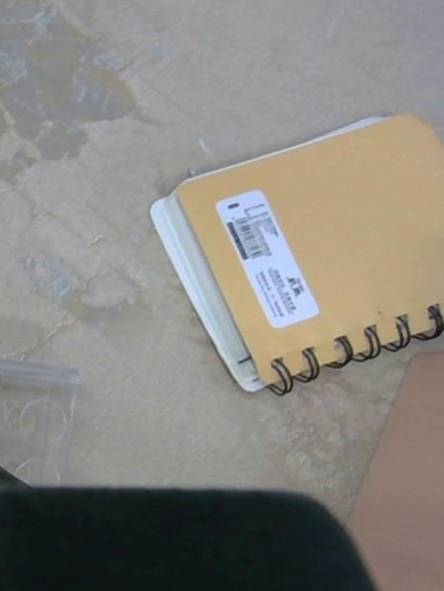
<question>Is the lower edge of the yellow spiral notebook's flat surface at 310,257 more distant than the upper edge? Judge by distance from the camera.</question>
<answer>No.</answer>
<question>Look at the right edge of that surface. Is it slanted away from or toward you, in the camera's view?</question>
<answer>Away.</answer>
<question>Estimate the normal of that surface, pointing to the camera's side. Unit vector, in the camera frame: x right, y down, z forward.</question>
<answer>(0.50, -0.24, -0.83)</answer>
